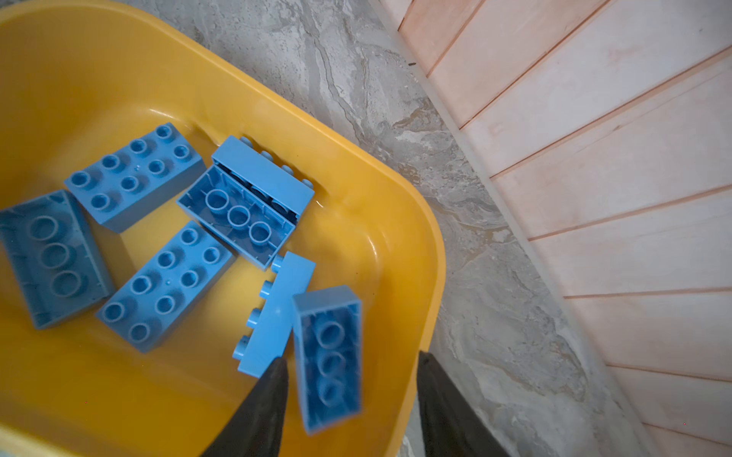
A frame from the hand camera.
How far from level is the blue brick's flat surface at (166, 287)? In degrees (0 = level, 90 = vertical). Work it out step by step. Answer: Normal (right, down, forward): [0.35, -0.28, -0.90]
Up: [0.36, -0.25, -0.90]
Result: 1°
